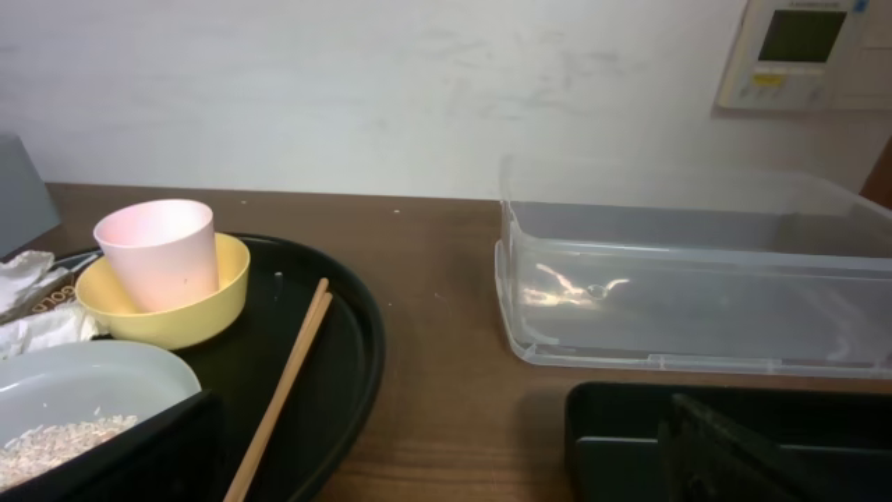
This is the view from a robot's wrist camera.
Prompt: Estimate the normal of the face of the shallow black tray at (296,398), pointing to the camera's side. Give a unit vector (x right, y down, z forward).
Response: (0.02, -0.86, -0.50)

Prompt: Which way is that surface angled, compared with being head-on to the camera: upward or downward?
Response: up

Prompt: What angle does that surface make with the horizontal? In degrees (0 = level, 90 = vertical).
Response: 2 deg

